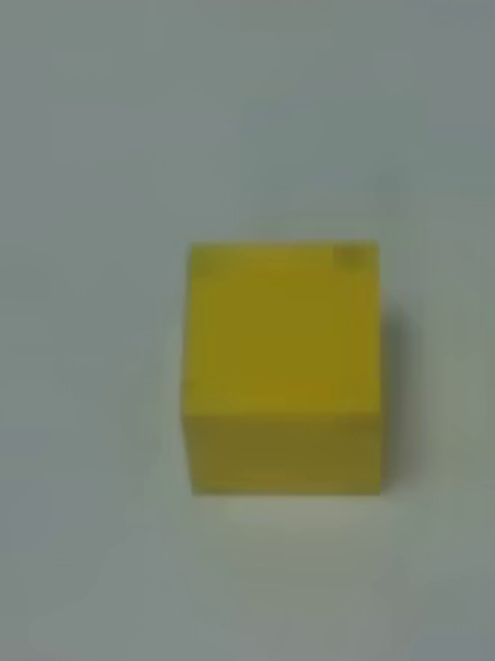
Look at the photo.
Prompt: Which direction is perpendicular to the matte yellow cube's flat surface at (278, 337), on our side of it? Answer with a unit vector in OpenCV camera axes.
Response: [-0.05, -0.47, -0.88]

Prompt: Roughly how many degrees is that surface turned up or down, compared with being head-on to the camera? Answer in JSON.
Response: {"direction": "up", "degrees": 28}

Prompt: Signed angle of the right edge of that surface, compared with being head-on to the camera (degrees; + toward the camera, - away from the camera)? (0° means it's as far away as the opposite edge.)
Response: 2

